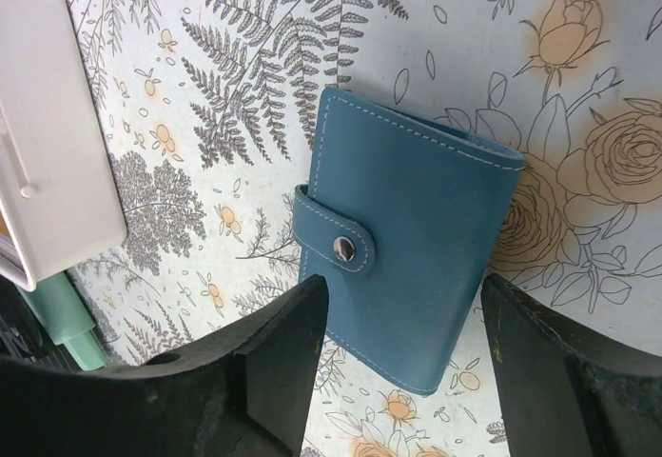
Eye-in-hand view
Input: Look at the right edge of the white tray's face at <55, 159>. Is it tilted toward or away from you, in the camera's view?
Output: away from me
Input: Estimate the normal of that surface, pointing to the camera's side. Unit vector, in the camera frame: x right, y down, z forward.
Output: (0.84, 0.17, -0.52)
